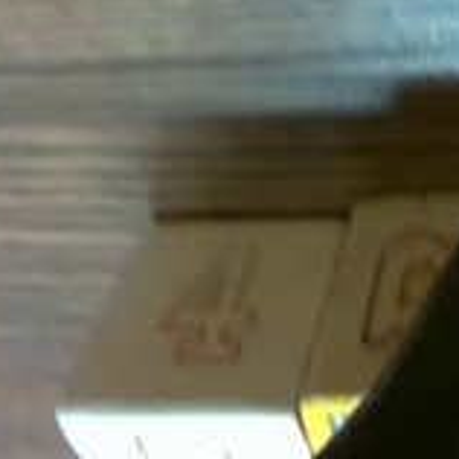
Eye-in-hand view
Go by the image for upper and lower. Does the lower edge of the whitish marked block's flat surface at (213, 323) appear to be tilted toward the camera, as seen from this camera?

Yes.

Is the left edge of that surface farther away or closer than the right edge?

Farther away.

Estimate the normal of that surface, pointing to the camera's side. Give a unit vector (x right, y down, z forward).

(-0.33, -0.68, -0.65)

